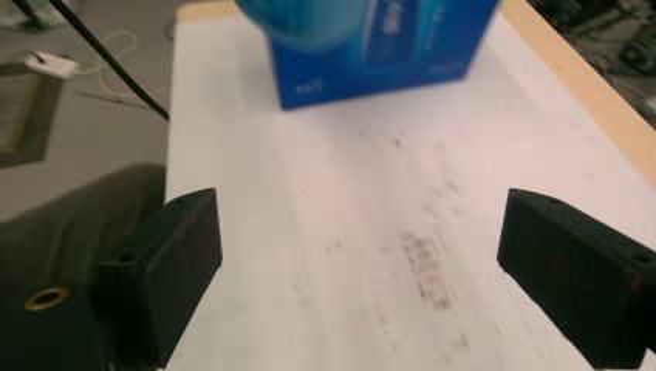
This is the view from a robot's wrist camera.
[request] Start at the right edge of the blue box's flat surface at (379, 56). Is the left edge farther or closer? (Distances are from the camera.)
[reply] Closer
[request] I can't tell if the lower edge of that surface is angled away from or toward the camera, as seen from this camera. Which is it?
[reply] Away
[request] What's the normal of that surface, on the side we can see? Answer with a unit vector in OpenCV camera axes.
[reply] x=0.23, y=0.83, z=-0.51
